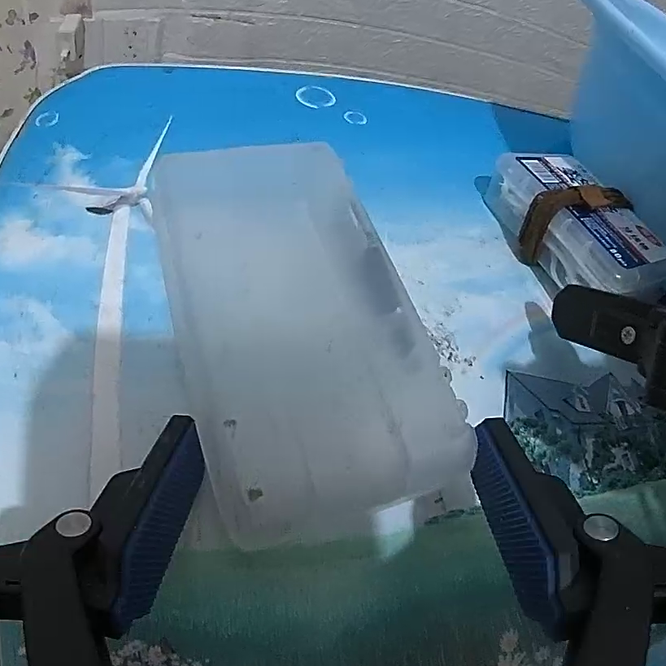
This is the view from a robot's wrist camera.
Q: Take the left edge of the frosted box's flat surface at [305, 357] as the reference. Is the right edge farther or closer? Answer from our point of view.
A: Farther
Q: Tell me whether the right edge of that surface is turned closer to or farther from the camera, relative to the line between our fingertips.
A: Farther from the camera
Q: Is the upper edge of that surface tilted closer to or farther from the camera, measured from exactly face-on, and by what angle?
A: 27° farther from the camera
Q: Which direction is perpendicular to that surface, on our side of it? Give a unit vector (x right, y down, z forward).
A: x=0.19, y=-0.49, z=-0.85
